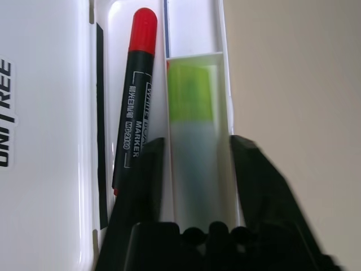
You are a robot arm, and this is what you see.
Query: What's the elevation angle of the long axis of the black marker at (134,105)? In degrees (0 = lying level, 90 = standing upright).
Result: 1 deg
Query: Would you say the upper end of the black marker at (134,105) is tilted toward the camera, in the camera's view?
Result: Nope
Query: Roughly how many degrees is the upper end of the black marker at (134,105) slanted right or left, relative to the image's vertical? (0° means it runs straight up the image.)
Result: 8 deg right
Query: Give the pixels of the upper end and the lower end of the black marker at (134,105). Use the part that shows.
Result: (148,8) and (122,195)
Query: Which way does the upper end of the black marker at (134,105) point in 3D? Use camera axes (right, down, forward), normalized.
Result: [0.11, -0.99, 0.10]
